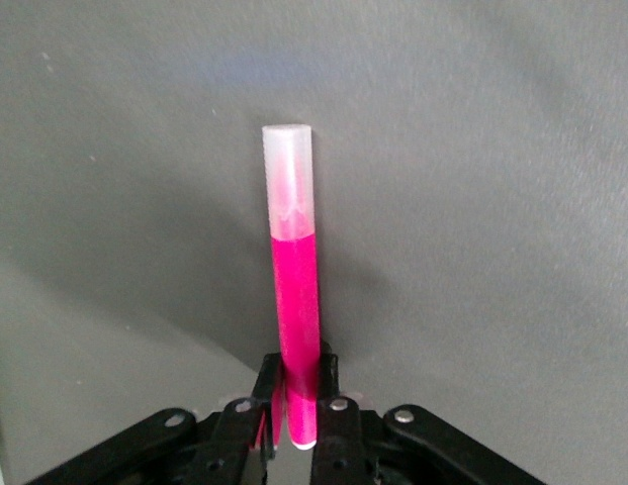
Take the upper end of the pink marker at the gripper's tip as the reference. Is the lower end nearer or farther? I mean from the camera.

Farther

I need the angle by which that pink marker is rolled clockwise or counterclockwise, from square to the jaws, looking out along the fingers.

0°

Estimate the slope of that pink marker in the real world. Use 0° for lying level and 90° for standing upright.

3°

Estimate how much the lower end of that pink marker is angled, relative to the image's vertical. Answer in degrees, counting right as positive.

2

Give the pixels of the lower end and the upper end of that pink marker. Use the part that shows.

(303, 448) and (290, 125)

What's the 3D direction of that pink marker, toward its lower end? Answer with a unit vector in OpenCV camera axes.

x=0.02, y=0.95, z=0.32

